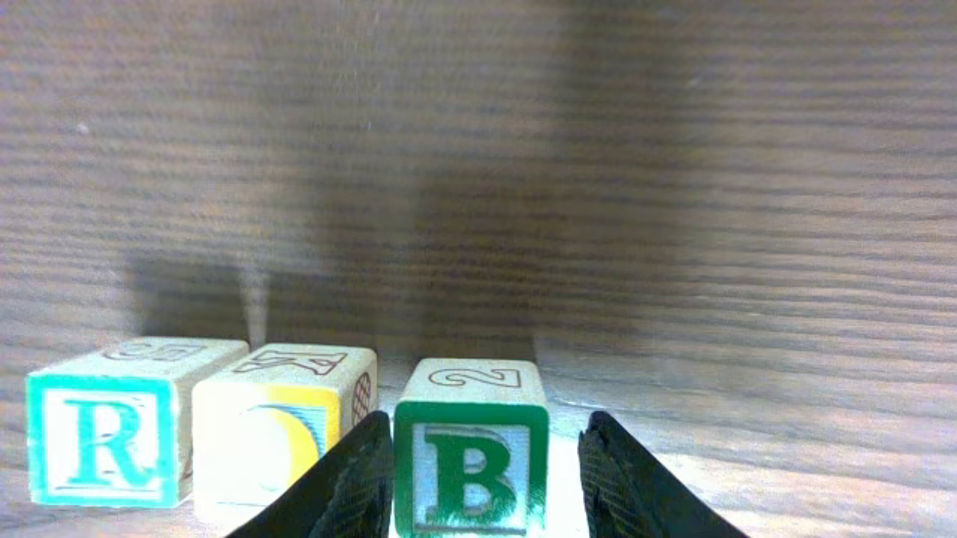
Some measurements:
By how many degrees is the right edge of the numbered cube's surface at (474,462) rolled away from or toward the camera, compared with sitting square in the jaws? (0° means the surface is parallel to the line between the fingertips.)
Toward the camera by 1°

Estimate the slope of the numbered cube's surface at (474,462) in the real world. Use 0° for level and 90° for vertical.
1°

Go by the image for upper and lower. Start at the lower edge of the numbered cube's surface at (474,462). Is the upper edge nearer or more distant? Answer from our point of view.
Nearer

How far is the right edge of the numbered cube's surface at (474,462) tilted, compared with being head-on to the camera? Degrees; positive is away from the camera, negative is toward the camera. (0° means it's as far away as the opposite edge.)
-2

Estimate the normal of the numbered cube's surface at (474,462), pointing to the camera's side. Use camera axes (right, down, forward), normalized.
(-0.03, 0.08, -1.00)

